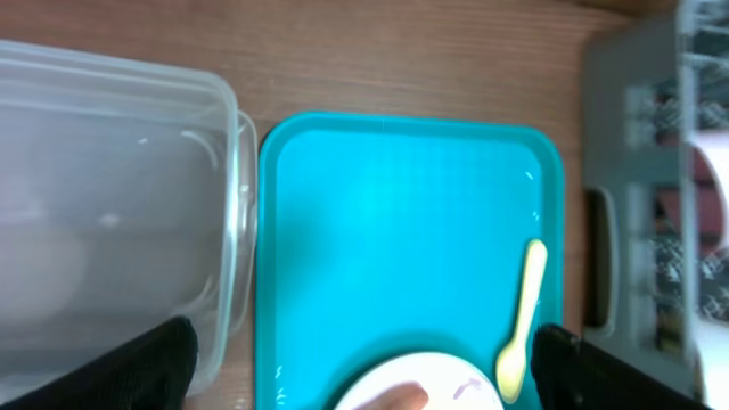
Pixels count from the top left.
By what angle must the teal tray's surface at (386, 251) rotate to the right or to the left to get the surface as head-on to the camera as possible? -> turn it to the left by 18°
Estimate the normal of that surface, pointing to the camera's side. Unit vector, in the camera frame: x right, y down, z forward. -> (0.25, 0.00, -0.97)
